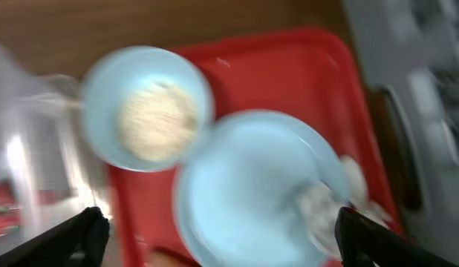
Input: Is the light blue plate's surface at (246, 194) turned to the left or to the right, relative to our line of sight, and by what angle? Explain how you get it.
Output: Normal (right, down, forward): x=0.14, y=-0.10, z=-0.98
Result: To the right by 12 degrees
